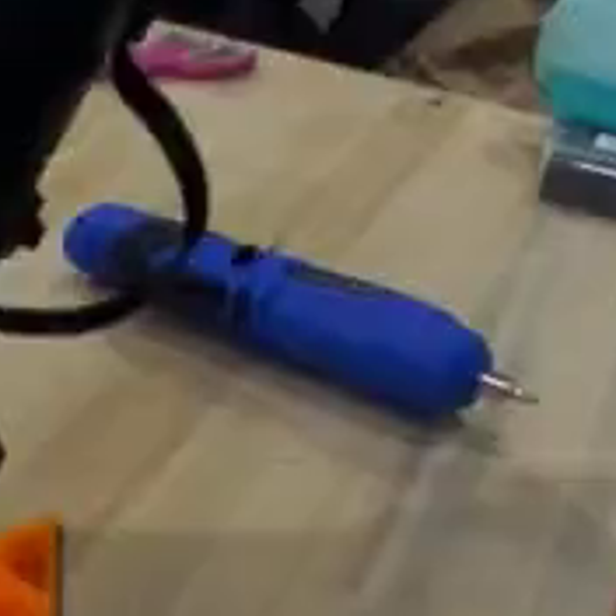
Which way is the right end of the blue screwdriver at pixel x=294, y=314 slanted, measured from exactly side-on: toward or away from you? Toward.
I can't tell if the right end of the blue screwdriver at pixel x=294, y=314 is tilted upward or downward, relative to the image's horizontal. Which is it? Down.
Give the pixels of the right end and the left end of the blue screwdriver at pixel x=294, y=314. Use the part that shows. x=529, y=409 and x=69, y=223
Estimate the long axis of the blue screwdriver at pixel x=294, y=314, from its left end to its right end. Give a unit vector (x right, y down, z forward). (0.87, 0.36, -0.34)
